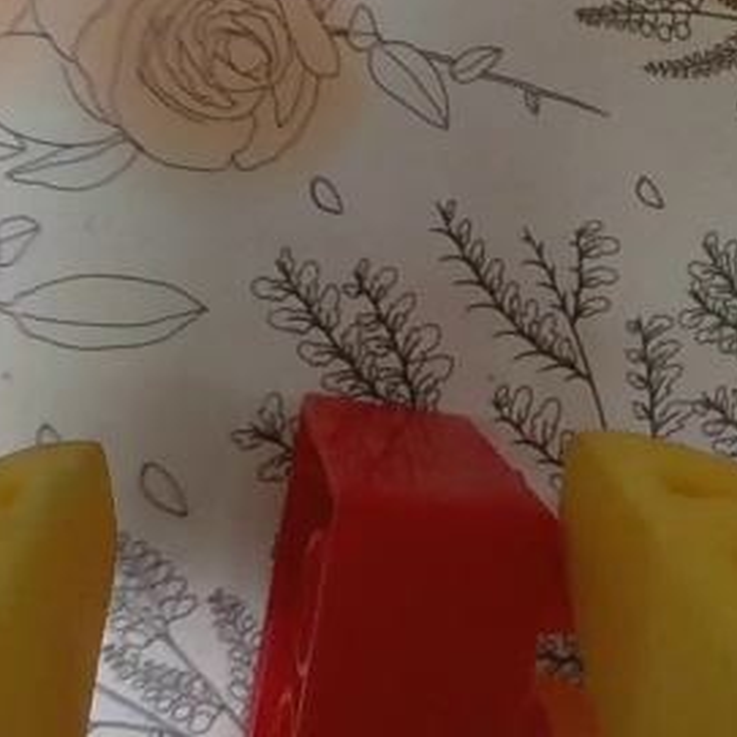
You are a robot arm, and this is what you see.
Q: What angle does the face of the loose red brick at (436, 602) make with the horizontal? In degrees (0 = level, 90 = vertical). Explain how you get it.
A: Normal (right, down, forward): x=0.16, y=0.22, z=-0.96
Up: x=0.14, y=0.23, z=-0.96
Result: 1°.
